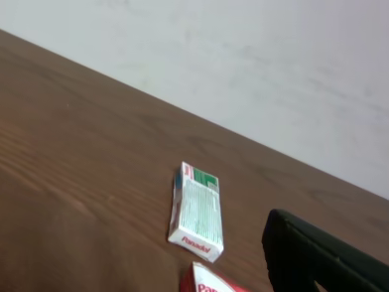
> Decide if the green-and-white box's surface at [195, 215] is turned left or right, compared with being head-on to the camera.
right
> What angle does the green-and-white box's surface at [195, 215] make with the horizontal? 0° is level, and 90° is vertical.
1°
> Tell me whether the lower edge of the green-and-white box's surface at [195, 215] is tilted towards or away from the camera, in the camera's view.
towards
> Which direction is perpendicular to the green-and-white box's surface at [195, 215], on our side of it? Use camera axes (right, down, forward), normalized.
[0.44, -0.78, -0.45]
